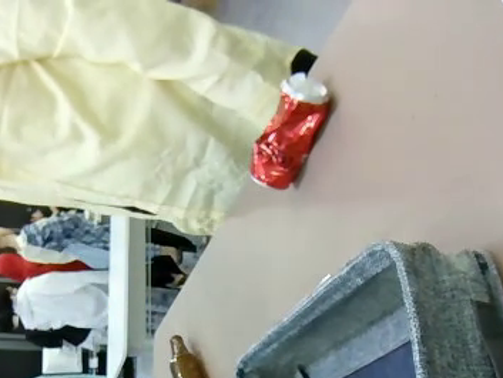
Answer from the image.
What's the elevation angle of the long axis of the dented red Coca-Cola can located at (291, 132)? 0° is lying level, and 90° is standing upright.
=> 0°.
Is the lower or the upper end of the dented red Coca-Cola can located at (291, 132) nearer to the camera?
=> The upper end.
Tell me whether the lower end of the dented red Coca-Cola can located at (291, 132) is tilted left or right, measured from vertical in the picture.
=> Left.
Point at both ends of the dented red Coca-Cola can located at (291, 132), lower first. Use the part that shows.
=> (266, 186) and (315, 79)
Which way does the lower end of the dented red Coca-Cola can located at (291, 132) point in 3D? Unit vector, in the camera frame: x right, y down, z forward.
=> x=-0.33, y=0.75, z=0.57
